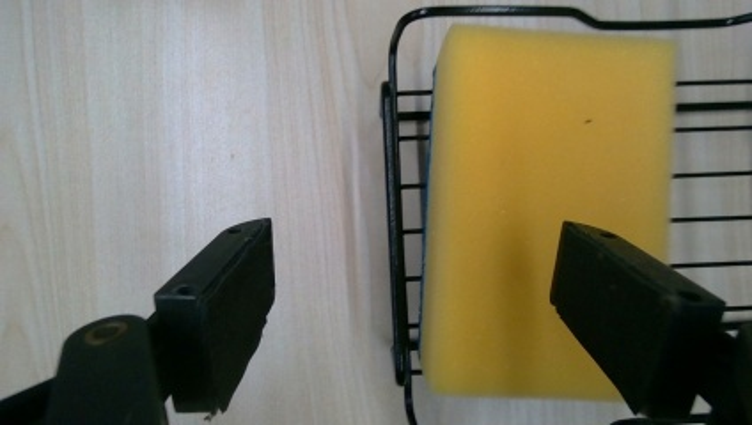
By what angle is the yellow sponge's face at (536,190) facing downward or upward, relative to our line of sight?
3° upward

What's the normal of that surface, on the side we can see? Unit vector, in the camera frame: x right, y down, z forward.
(0.04, 0.00, -1.00)

